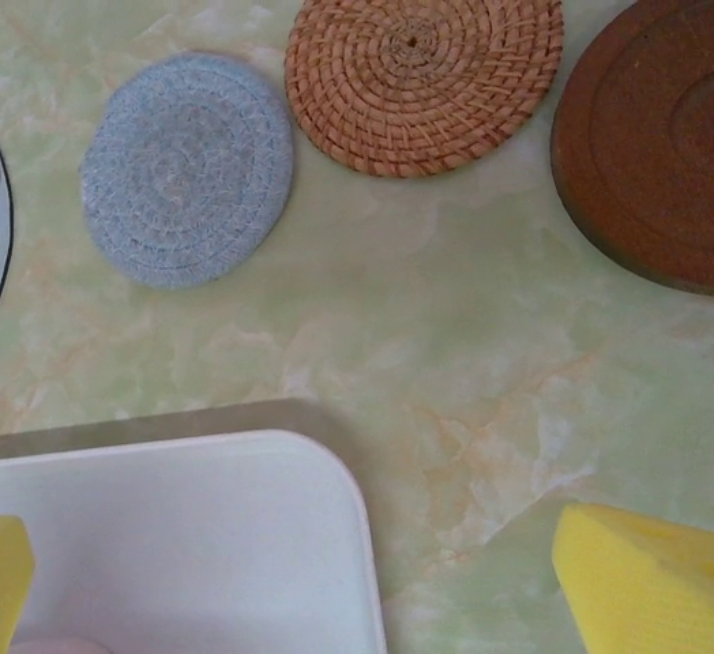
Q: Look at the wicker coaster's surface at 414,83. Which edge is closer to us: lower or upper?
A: lower
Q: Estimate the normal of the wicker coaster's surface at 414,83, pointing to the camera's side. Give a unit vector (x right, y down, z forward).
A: [-0.18, -0.11, -0.98]
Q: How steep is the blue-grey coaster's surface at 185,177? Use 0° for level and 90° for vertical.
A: 0 deg
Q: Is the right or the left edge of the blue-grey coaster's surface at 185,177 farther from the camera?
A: left
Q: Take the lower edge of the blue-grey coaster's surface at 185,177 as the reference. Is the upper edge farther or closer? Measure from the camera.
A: farther
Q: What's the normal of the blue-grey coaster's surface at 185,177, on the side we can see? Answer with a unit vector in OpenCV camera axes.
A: [-0.17, -0.13, -0.98]
